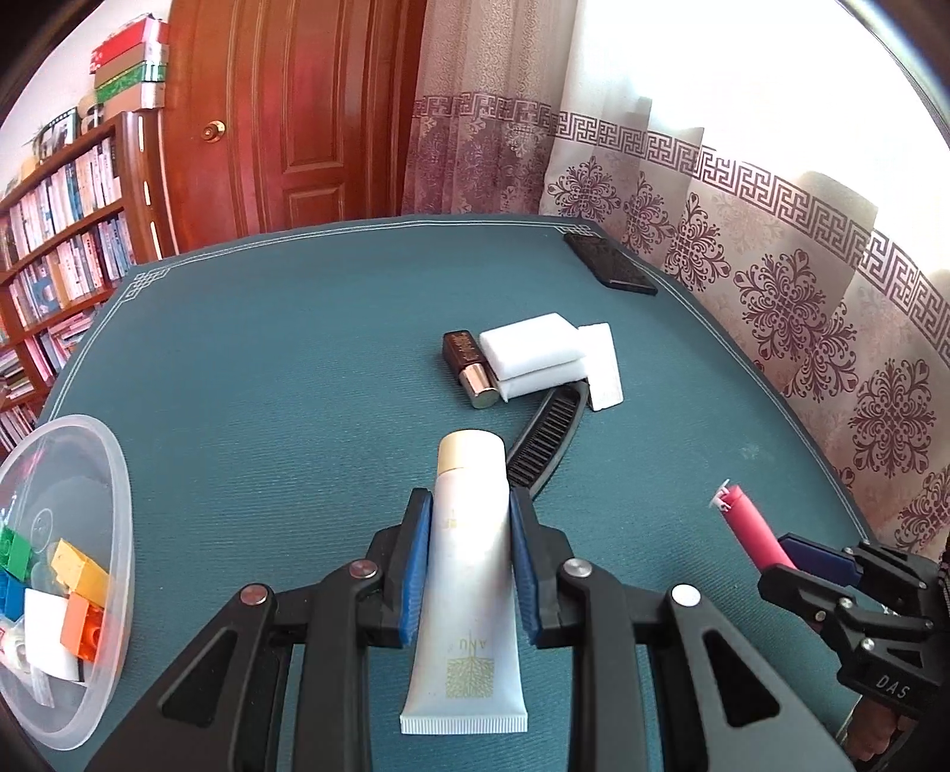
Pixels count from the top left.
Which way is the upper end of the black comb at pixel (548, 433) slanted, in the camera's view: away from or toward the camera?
Away
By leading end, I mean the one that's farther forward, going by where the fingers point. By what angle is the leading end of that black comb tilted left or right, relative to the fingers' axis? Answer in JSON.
{"direction": "right", "degrees": 35}
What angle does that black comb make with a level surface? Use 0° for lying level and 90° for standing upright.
1°
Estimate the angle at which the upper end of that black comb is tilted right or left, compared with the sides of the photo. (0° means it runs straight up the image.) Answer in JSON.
{"direction": "right", "degrees": 29}
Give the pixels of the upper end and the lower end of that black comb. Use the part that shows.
(578, 377) and (516, 488)
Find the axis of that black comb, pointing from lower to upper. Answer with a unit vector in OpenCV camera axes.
(0.50, -0.57, 0.65)
